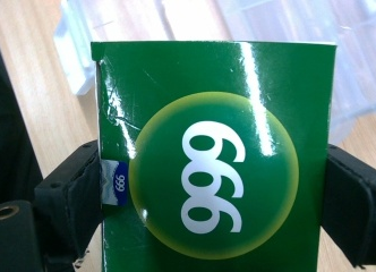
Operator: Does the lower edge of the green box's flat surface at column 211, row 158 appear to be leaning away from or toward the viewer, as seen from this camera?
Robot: Away.
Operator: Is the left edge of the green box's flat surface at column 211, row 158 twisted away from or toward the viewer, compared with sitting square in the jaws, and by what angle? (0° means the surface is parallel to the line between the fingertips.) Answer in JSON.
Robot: {"direction": "away", "degrees": 2}
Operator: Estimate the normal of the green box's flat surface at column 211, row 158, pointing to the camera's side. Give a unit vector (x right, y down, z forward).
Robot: (-0.01, 0.11, -0.99)
